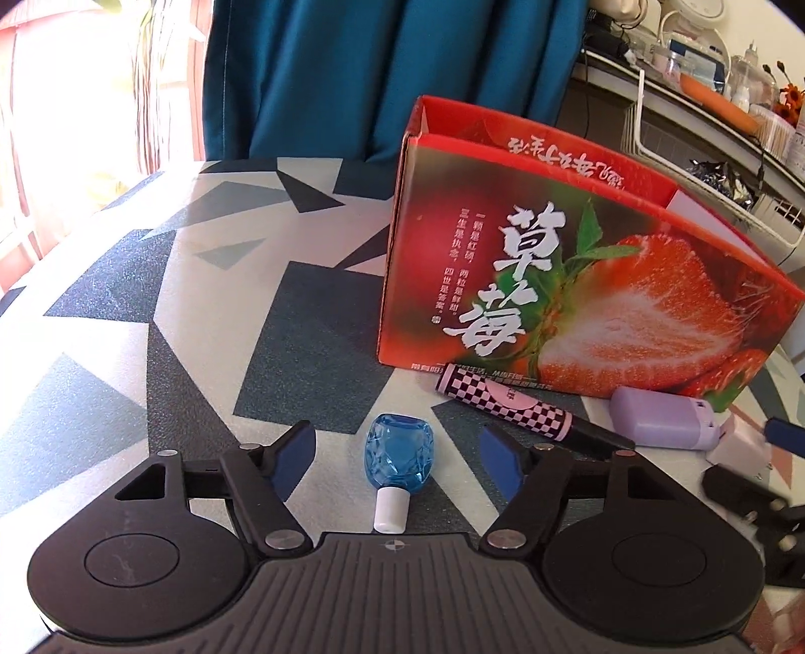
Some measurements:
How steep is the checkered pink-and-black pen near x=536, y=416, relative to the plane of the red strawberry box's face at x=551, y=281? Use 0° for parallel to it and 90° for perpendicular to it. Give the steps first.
Ends: right x=631, y=454; left x=440, y=375
Axis, left to right (right, down, forward): (0.91, 0.37, -0.20)
Other normal: (-0.07, 0.62, -0.78)
Result: 19 degrees

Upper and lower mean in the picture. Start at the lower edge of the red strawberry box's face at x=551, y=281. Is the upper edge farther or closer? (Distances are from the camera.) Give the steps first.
Normal (right, down, forward): (-0.07, 0.62, -0.78)
Result: closer

